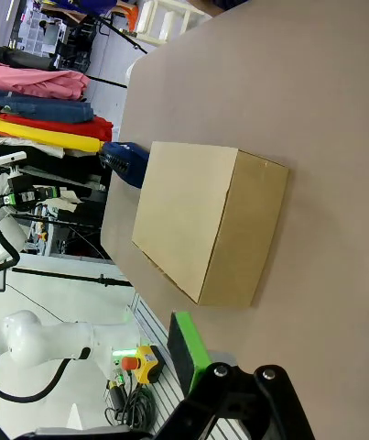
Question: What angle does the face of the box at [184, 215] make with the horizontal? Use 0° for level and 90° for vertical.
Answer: 0 degrees

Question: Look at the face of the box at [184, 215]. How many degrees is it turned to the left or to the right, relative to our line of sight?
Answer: left by 60 degrees

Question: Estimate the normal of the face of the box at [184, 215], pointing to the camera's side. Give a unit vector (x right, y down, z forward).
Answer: [-0.86, -0.15, -0.50]

